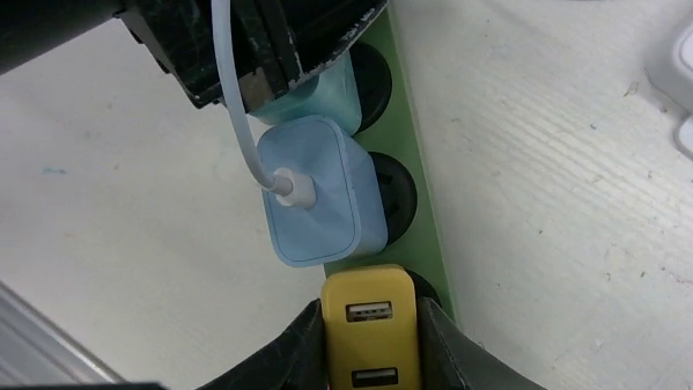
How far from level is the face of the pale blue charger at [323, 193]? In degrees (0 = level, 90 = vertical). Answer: 4°
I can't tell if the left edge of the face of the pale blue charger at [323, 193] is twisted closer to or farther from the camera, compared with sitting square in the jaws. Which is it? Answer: farther from the camera
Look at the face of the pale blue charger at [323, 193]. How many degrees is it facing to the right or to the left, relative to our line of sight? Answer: to the left by 18°
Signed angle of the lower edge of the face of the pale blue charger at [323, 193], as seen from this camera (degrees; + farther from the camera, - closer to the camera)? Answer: -3
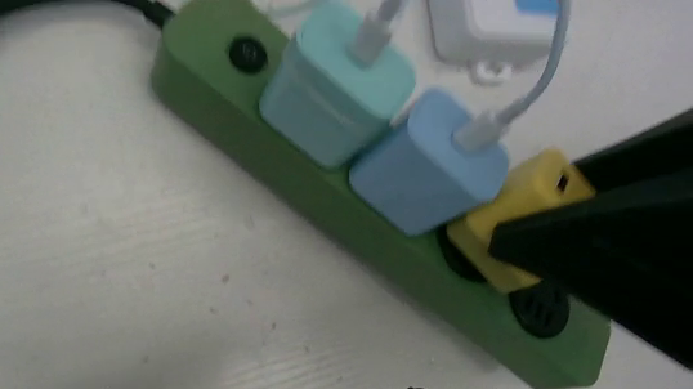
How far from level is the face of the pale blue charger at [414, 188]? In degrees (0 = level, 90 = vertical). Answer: 80°
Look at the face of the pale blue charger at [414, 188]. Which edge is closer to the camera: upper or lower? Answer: the upper edge
